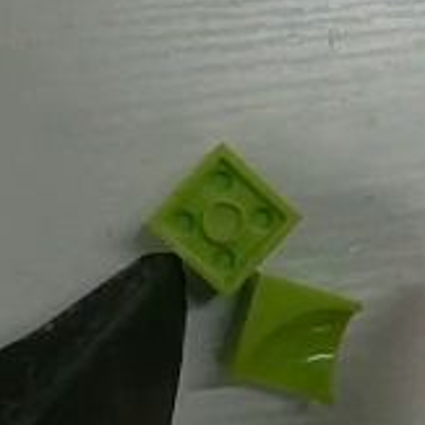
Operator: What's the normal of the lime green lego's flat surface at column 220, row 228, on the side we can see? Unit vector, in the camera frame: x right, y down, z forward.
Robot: [-0.04, 0.00, -1.00]
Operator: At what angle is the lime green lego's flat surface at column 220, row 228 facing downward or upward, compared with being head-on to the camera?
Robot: 1° down.
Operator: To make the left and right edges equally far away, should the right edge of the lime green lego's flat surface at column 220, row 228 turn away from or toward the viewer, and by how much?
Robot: Turn it 2° away from the viewer.
